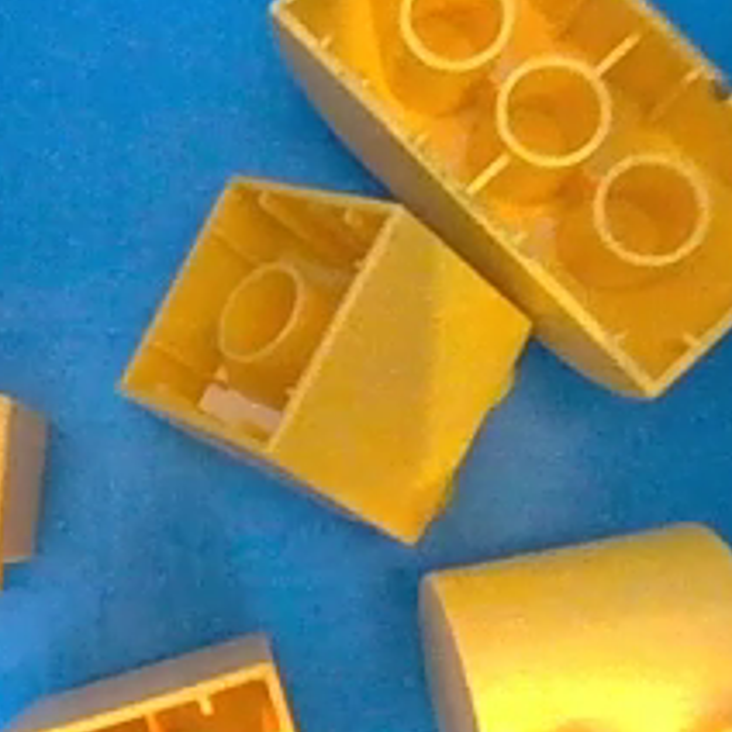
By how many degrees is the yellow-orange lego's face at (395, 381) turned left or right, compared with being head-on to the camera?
Right by 36 degrees.
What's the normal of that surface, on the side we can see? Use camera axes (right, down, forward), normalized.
[0.55, 0.24, -0.80]
